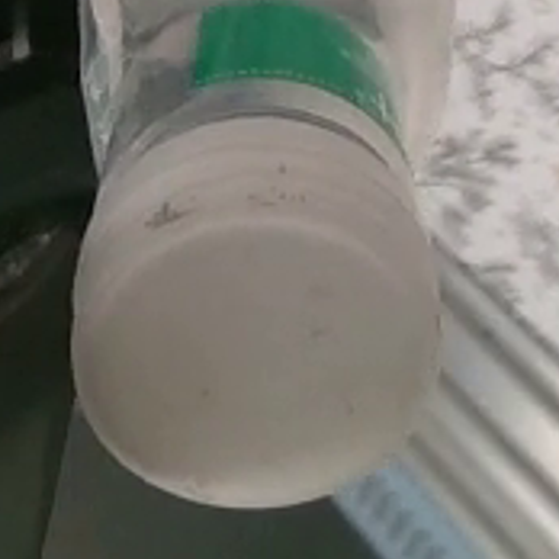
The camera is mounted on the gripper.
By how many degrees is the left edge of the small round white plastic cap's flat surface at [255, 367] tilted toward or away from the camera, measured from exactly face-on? 3° away from the camera
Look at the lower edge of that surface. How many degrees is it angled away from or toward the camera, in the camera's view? 33° away from the camera
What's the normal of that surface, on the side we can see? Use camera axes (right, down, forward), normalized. [-0.03, 0.49, -0.87]
